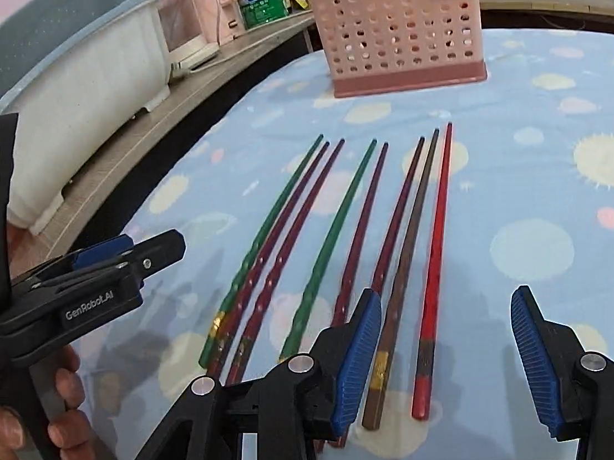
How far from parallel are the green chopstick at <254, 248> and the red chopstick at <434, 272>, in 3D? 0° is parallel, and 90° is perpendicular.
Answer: 3°
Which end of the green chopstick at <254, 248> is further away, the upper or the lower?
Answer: upper
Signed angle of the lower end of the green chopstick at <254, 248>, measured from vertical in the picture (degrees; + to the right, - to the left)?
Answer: -28
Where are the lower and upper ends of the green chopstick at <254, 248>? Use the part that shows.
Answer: <200, 366> and <323, 135>
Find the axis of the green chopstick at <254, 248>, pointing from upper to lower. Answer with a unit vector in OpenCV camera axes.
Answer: x=-0.37, y=0.74, z=-0.56
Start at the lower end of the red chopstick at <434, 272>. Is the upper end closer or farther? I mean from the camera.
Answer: farther
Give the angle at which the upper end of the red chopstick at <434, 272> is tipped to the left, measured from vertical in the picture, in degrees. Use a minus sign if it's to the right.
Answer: -6
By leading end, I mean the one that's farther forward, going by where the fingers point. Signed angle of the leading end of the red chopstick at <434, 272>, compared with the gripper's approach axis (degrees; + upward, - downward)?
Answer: 30
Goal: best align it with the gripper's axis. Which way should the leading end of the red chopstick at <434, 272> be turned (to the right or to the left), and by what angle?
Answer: turn it 4° left
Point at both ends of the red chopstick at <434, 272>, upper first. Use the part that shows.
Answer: <449, 123> and <419, 420>
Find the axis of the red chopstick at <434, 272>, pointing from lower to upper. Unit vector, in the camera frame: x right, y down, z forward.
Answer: x=0.33, y=-0.74, z=0.59
